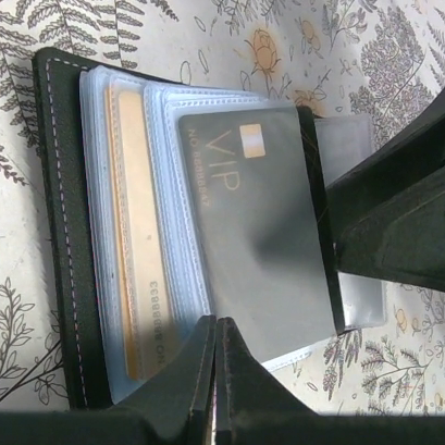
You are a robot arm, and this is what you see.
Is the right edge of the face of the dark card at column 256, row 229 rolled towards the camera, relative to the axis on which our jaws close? No.
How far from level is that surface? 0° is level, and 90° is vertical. 18 deg.
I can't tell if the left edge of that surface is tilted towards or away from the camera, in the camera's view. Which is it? Towards.
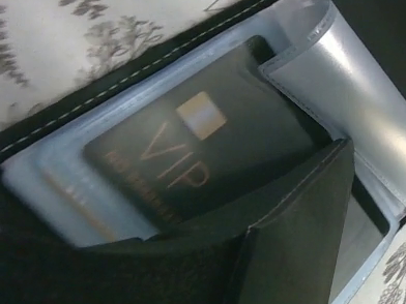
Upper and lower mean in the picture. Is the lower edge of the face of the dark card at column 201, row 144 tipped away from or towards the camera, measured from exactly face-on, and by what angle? 7 deg away.
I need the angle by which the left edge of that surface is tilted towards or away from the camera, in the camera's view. 16 deg towards.
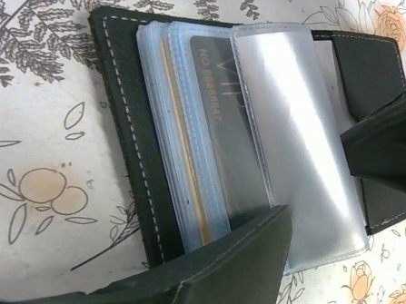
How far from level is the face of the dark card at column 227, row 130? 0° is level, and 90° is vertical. 10 deg.
